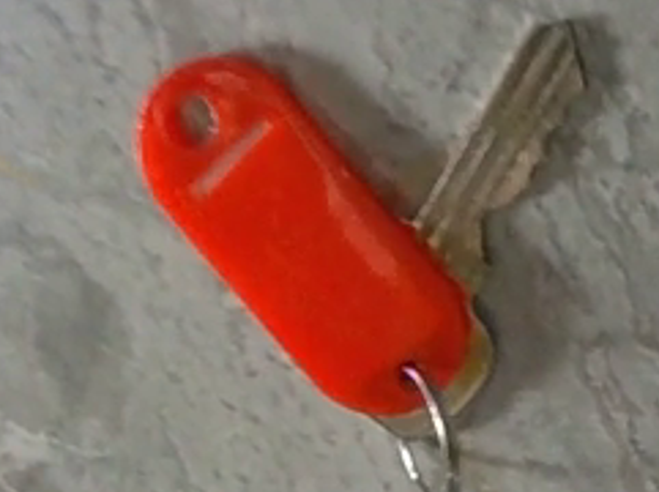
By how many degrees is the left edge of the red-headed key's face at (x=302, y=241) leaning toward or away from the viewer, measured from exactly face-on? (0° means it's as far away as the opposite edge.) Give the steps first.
Normal (right, down, forward): (-0.35, 0.20, -0.91)
Result: Away from the viewer by 22°.
